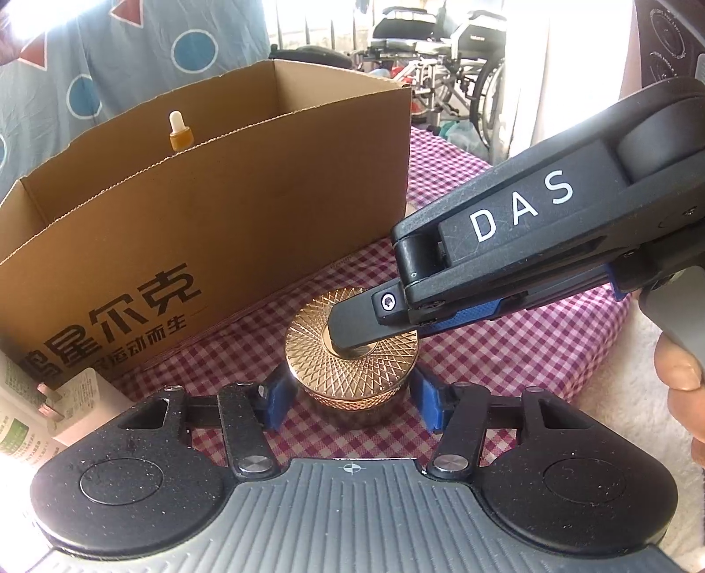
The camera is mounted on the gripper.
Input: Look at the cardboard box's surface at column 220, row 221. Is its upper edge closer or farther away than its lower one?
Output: Closer
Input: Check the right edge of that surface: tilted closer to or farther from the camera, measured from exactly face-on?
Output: Farther from the camera
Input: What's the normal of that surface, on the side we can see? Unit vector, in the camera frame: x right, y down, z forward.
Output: x=0.56, y=0.61, z=-0.56
